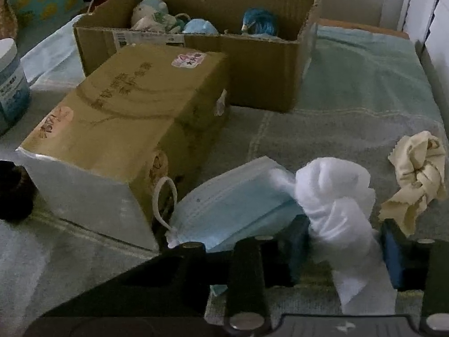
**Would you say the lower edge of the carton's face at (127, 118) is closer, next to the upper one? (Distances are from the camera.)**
yep

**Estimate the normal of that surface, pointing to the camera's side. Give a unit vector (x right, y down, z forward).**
[-0.07, -0.68, -0.73]

